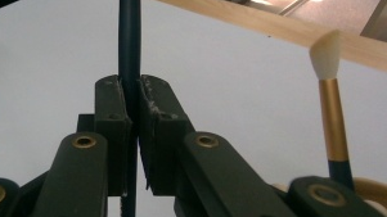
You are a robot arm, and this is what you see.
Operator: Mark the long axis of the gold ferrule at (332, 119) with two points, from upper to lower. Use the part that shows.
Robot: (326, 79) and (339, 161)
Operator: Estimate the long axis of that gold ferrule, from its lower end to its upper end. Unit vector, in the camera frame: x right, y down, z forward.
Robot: x=-0.15, y=-0.99, z=-0.05
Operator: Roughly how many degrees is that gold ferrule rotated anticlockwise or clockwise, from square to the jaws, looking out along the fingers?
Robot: Anticlockwise by 10 degrees.
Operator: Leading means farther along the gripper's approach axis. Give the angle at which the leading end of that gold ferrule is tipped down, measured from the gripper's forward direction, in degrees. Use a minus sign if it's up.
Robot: -72
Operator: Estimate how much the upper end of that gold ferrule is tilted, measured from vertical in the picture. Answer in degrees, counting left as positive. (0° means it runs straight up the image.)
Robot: 9
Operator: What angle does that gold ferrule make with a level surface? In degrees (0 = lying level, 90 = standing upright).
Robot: 46 degrees.
